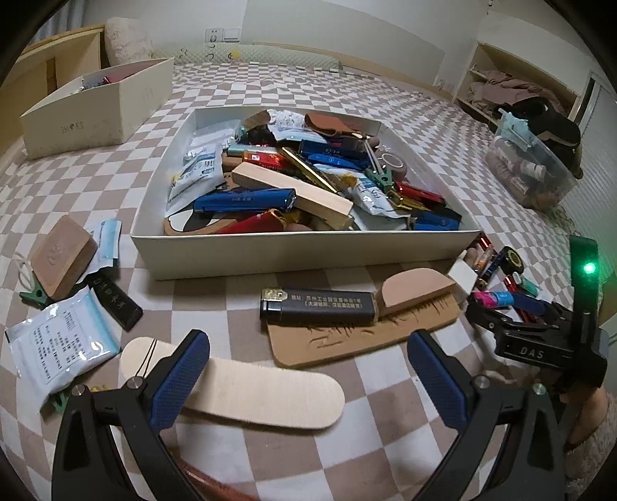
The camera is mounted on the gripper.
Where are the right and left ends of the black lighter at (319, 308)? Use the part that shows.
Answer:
(378, 308) and (260, 307)
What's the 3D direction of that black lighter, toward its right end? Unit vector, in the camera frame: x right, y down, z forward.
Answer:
x=0.98, y=0.06, z=0.17
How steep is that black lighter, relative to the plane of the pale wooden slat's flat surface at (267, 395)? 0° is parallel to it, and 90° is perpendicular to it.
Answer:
3°
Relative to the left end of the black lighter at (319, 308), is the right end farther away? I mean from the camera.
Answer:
yes
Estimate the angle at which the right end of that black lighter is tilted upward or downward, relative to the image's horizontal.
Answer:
0°
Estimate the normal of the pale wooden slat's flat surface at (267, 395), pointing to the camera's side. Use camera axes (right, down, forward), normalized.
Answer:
x=0.22, y=-0.65, z=-0.73
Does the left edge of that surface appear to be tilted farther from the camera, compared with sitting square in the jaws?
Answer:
no
